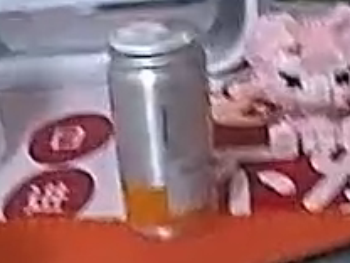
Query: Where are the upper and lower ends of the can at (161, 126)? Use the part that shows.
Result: (155, 19) and (167, 235)
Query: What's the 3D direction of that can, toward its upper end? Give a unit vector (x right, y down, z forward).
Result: x=-0.06, y=-0.92, z=-0.39
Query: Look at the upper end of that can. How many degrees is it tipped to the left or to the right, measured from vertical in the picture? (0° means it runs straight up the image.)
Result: 3° to the left
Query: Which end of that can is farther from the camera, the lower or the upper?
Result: the lower end
